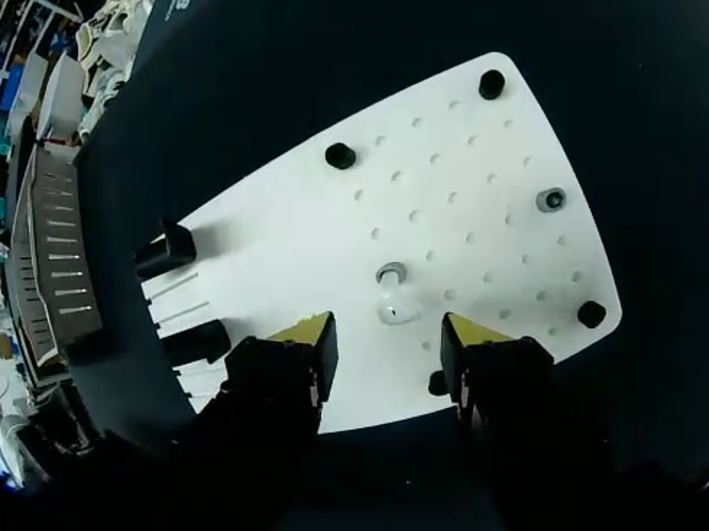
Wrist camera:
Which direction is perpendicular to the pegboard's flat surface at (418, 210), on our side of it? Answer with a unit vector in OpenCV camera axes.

x=-0.30, y=0.14, z=-0.94

